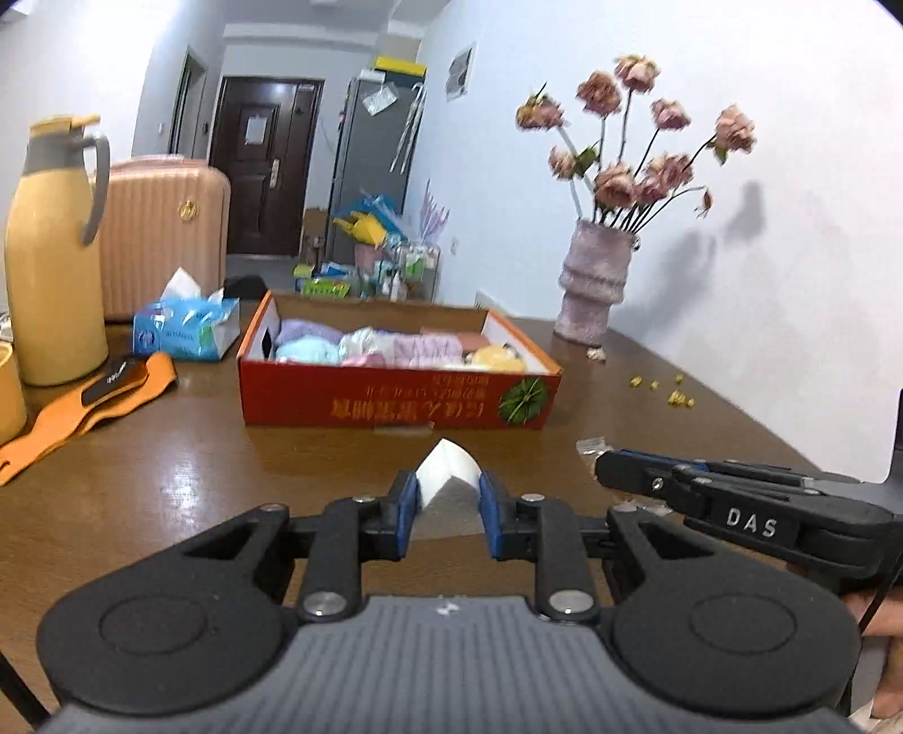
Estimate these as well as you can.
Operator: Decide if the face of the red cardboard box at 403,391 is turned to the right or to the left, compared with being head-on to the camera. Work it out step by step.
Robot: Normal (right, down, forward): x=0.26, y=0.48, z=-0.84
Result: Right
